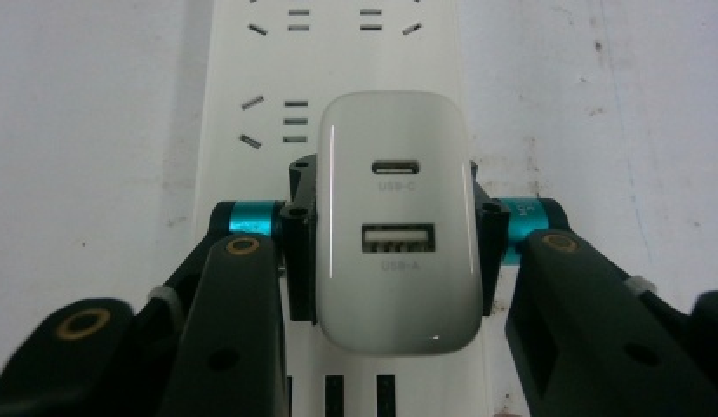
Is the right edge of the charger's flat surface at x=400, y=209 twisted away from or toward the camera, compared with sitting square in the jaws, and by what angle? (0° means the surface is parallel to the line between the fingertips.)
Toward the camera by 3 deg.
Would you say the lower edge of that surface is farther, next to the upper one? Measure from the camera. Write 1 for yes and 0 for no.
0
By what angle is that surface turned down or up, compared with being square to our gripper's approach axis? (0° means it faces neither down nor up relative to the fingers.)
Up by 34 deg.
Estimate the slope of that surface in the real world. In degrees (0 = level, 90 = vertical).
3 deg.
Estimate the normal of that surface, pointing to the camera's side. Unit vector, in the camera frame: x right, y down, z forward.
(-0.01, -0.27, -0.96)
